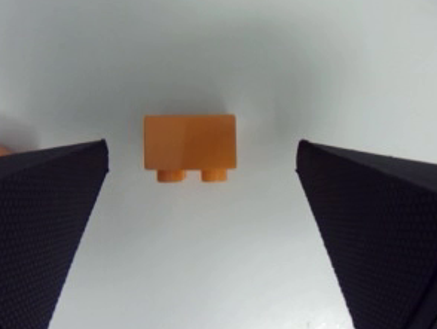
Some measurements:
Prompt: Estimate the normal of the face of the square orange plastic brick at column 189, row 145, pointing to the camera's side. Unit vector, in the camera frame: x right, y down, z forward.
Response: (0.01, 0.04, -1.00)

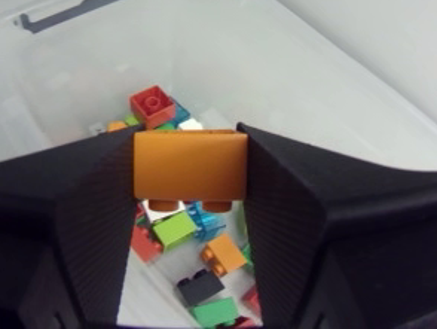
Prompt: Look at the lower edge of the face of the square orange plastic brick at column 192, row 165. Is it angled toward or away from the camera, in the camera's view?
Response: away

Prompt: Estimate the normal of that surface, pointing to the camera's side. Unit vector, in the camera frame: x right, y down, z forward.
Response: (0.03, 0.24, -0.97)

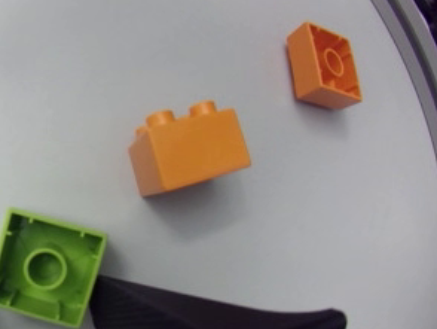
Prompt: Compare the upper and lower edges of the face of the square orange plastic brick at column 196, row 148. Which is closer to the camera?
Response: the lower edge

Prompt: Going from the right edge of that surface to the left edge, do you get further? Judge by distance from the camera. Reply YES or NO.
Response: NO

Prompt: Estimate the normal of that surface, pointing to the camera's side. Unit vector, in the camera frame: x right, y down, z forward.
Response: (0.44, -0.14, -0.89)

